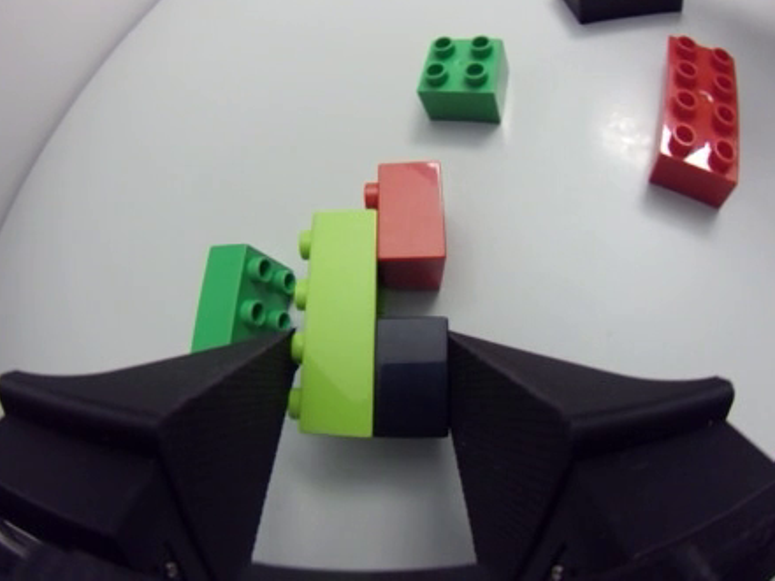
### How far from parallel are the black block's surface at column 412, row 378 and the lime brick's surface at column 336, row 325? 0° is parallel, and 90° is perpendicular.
5 deg

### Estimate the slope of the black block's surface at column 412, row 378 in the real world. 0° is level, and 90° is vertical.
18 deg

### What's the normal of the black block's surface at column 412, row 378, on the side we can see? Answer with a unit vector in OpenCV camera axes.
x=-0.05, y=-0.23, z=-0.97

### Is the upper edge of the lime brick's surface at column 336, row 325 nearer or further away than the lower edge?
Further away

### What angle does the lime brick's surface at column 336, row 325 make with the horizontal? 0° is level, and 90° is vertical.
14 deg

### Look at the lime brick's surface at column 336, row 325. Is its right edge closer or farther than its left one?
Closer

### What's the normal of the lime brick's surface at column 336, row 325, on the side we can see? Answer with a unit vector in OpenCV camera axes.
x=-0.11, y=-0.29, z=-0.95

